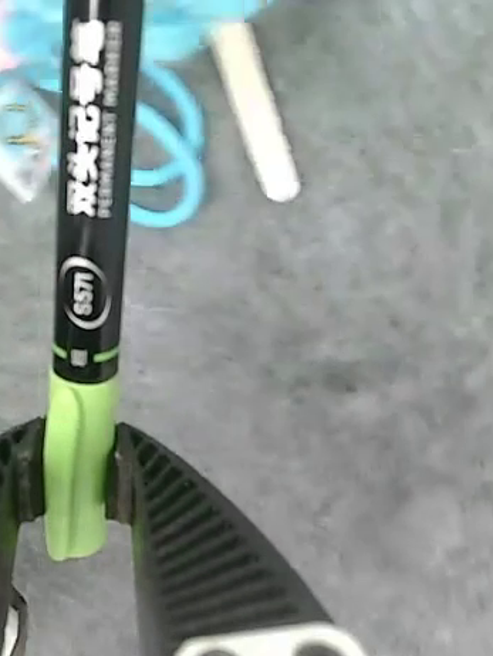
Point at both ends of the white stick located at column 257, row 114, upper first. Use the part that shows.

column 226, row 21 and column 286, row 201

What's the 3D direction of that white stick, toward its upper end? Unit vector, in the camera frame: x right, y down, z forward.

x=-0.33, y=-0.88, z=-0.34

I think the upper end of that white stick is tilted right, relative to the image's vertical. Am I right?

No

